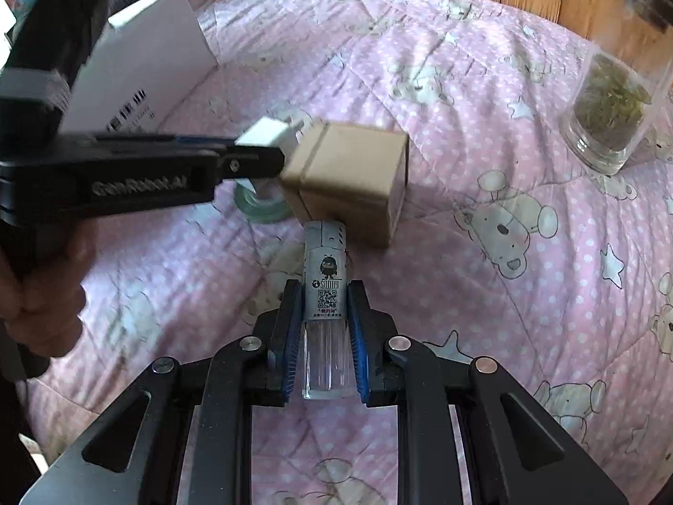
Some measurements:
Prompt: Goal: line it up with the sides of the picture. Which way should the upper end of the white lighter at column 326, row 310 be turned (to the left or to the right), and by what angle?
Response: turn it right by 3 deg

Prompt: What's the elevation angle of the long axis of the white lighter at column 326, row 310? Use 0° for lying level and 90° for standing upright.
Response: 7 deg

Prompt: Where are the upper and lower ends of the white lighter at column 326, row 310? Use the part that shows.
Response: column 322, row 221 and column 330, row 399

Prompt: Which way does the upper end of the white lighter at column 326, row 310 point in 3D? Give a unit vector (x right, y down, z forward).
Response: x=-0.06, y=-0.96, z=0.26

